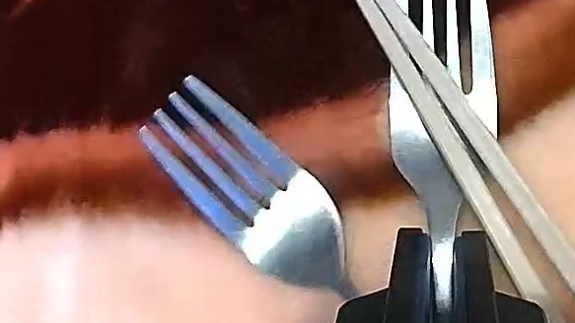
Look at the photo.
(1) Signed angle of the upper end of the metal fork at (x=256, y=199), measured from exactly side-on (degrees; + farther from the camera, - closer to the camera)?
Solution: 18
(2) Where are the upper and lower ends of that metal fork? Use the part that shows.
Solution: (x=164, y=98) and (x=353, y=294)
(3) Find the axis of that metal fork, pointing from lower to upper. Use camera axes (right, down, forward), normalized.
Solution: x=-0.68, y=-0.67, z=0.30
